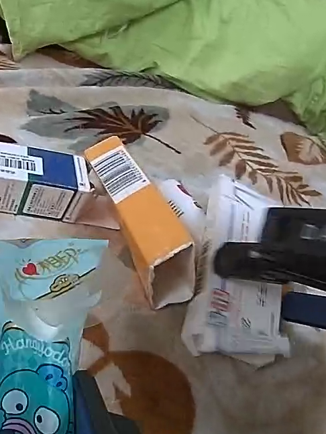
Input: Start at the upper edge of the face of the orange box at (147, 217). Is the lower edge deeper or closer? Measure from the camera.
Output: Closer.
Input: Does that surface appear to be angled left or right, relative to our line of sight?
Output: Left.
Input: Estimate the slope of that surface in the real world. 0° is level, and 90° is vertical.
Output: 34°.
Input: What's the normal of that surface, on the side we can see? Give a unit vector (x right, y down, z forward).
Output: x=-0.15, y=-0.66, z=-0.74
